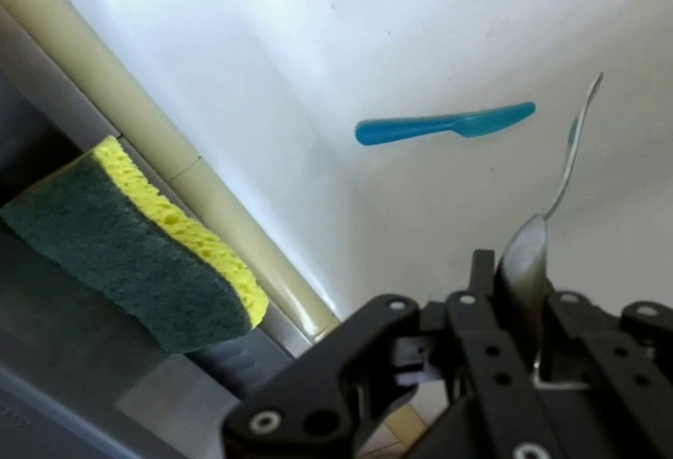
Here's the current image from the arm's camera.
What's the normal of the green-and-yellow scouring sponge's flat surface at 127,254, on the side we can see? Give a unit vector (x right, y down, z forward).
x=-0.26, y=0.57, z=-0.78
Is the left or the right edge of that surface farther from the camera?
The left edge
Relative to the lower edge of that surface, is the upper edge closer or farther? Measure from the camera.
Closer
